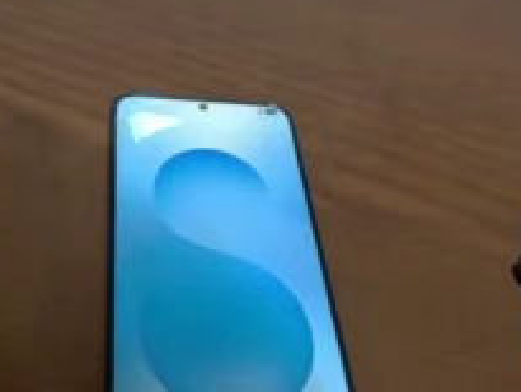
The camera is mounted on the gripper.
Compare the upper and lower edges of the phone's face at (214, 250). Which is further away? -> The upper edge.
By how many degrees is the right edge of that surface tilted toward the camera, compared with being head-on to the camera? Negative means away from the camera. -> -14
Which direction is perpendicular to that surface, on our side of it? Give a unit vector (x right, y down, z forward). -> x=0.24, y=-0.62, z=-0.74
